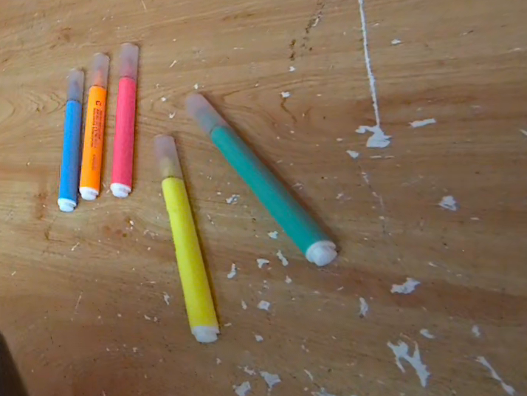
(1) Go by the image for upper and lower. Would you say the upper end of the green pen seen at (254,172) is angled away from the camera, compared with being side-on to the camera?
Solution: yes
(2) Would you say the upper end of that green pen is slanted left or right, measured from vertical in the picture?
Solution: left
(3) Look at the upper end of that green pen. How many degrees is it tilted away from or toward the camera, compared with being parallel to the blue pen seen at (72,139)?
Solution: 5 deg away from the camera
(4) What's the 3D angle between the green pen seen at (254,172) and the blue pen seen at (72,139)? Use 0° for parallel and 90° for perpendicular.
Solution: 27 deg
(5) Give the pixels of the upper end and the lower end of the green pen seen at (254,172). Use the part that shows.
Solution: (190,95) and (329,262)
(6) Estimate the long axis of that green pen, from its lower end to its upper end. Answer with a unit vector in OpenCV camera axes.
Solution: [-0.50, -0.70, 0.51]
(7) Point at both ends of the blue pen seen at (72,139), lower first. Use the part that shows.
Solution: (68,212) and (77,69)
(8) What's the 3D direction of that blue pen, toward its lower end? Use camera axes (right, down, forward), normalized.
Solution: [0.08, 0.90, -0.43]
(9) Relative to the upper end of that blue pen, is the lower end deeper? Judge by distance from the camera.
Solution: no
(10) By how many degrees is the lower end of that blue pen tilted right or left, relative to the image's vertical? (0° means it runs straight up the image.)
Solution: 4 deg left
